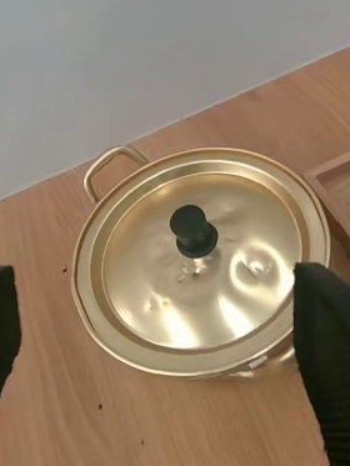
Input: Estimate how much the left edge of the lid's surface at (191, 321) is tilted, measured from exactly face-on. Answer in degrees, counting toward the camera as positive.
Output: -15
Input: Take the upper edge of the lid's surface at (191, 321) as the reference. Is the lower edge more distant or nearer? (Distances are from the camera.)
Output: nearer
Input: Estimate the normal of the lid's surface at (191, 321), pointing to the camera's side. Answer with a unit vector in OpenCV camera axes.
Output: [-0.25, -0.56, -0.79]
